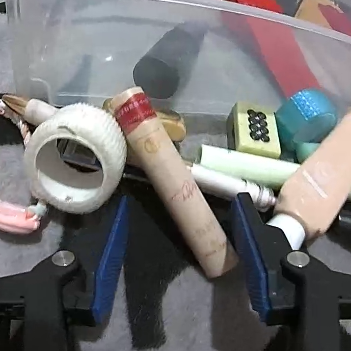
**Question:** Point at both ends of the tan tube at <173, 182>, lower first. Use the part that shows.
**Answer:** <226, 271> and <123, 92>

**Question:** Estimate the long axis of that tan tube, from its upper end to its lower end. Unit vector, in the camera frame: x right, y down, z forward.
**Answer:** (0.50, 0.87, -0.01)

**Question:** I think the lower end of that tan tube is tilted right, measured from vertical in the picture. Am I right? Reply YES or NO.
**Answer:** YES

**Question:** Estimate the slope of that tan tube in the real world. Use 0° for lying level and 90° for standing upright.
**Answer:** 18 degrees

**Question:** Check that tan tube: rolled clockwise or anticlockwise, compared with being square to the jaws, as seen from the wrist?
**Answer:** anticlockwise

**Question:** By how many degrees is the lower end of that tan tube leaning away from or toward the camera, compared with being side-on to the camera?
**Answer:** 0 degrees

